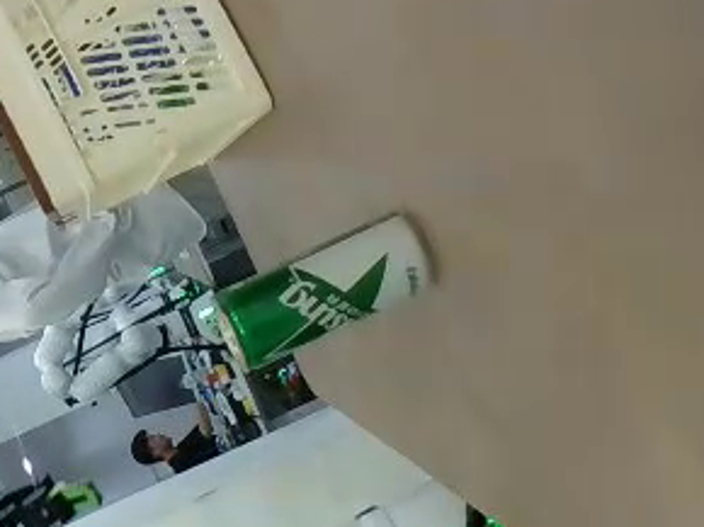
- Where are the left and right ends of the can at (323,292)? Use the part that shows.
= (224,338) and (423,247)
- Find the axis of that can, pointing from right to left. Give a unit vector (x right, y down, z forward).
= [-0.89, 0.41, -0.22]
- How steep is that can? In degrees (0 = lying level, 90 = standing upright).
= 87 deg
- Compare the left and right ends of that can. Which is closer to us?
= Left
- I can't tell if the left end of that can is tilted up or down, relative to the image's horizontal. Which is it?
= Down
